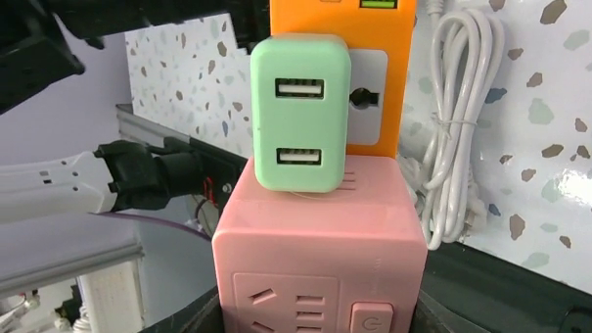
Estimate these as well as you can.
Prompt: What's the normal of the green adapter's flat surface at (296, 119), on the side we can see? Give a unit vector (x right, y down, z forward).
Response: (-0.04, 0.35, -0.94)

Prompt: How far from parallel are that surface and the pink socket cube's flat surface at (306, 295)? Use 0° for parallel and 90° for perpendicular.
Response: 4 degrees

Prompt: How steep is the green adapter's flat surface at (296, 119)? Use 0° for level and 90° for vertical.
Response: 45 degrees

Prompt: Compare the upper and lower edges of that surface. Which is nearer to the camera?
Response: Upper

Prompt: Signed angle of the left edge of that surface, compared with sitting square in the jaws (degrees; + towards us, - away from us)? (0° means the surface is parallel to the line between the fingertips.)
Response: 1

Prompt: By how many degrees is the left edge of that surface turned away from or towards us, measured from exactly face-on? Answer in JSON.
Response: {"direction": "away", "degrees": 2}

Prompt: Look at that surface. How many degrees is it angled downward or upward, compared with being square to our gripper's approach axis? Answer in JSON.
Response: {"direction": "up", "degrees": 19}

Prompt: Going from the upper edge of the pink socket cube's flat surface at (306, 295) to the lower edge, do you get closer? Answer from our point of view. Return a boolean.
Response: False

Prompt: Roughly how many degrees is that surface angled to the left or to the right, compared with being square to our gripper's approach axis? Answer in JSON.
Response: {"direction": "left", "degrees": 2}

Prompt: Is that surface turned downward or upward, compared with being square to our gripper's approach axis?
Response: Up

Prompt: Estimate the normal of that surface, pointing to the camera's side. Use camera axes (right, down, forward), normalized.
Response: (-0.10, 0.34, -0.93)

